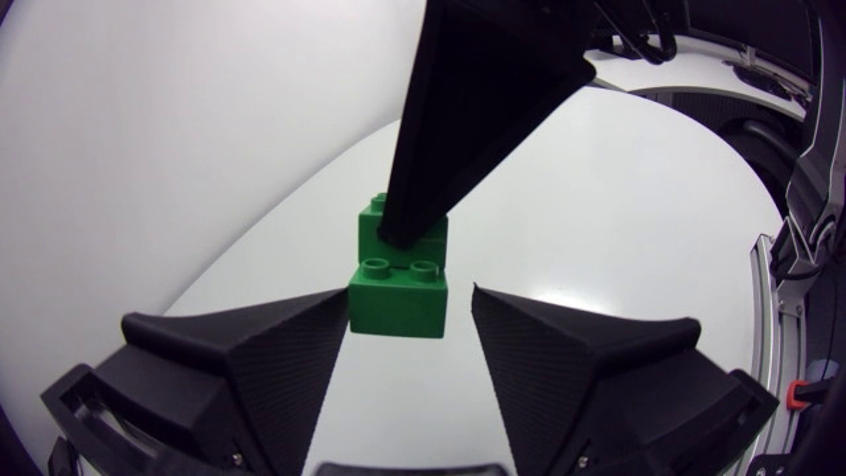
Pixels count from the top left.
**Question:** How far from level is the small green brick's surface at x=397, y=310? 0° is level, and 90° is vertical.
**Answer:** 64°.

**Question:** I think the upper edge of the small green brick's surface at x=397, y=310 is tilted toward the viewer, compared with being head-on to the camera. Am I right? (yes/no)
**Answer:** Yes.

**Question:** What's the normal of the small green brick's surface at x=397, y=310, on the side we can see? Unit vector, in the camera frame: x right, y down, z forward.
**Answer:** [-0.03, 0.30, -0.95]

